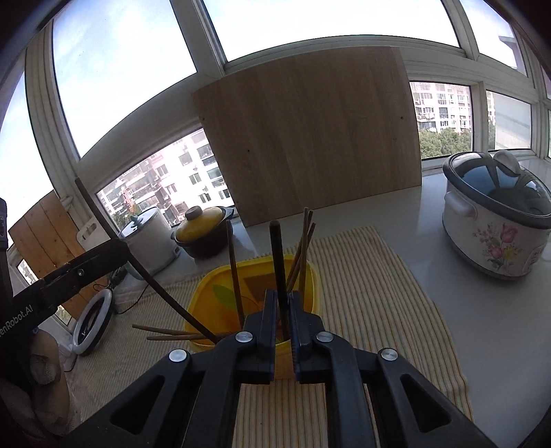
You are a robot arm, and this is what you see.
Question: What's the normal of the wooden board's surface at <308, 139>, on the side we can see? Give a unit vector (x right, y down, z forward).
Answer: (-0.03, 0.49, -0.87)

